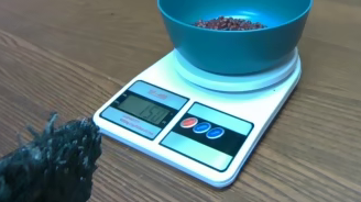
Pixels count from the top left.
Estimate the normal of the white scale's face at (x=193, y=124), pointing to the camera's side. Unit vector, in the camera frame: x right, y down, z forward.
x=-0.15, y=-0.70, z=-0.70
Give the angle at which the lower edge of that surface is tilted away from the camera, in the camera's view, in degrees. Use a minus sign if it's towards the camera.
-41
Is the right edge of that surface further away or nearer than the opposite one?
nearer
